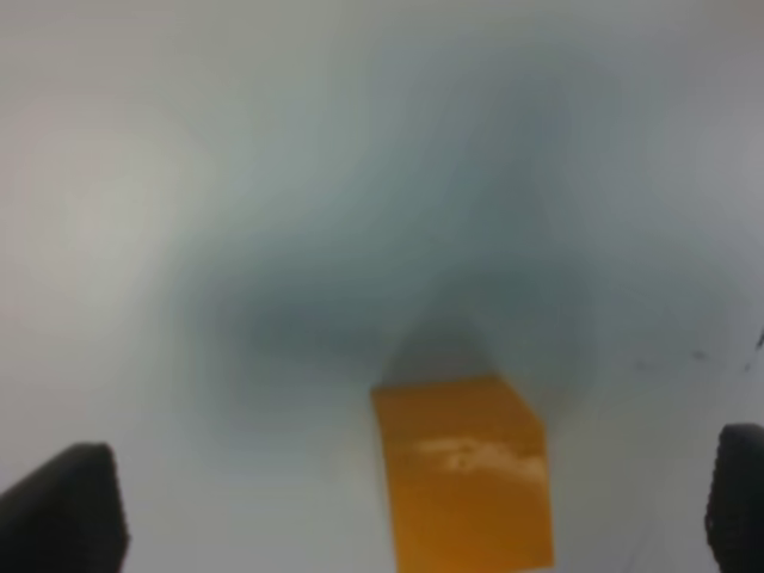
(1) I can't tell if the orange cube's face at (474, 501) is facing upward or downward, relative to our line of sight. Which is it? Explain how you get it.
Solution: Normal (right, down, forward): (0.12, 0.13, -0.98)
Result: Downward
